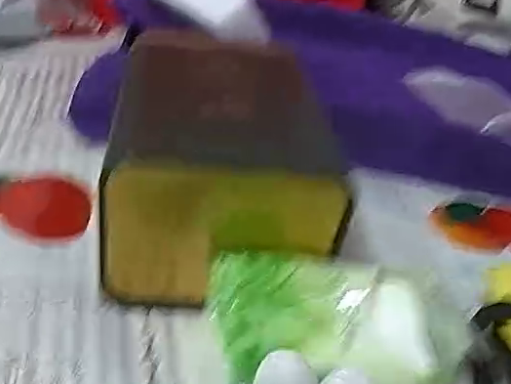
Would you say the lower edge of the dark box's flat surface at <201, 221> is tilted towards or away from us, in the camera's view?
away
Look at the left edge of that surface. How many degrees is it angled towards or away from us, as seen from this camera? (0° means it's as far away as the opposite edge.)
towards by 1°
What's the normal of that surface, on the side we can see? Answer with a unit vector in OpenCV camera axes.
x=0.08, y=0.55, z=-0.83
